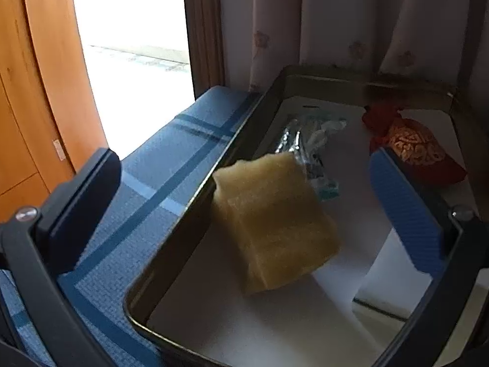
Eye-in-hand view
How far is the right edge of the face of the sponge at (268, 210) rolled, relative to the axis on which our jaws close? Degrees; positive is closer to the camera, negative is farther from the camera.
-3

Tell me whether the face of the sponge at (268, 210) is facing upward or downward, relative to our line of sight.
Up.

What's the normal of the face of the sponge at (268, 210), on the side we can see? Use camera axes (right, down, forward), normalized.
x=0.06, y=-0.32, z=-0.94

